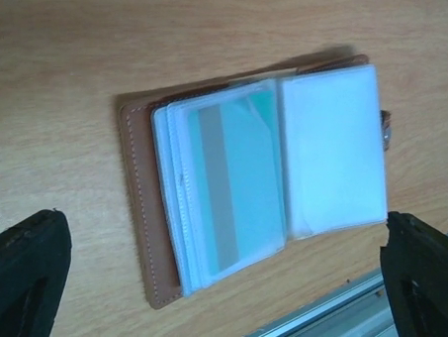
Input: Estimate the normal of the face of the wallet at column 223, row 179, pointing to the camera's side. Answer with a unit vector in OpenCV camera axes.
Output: [0.54, 0.24, -0.81]
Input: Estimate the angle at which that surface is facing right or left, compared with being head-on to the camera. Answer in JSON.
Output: {"direction": "right", "degrees": 34}
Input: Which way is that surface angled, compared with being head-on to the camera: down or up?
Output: Down
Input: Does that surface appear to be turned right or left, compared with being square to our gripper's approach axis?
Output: Right
